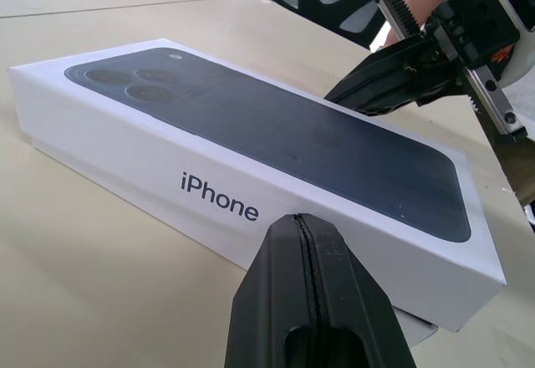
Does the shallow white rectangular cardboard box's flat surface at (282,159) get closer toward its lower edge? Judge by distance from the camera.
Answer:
yes
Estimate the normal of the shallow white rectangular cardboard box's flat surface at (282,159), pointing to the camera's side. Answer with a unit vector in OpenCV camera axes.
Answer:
(0.26, -0.81, -0.52)
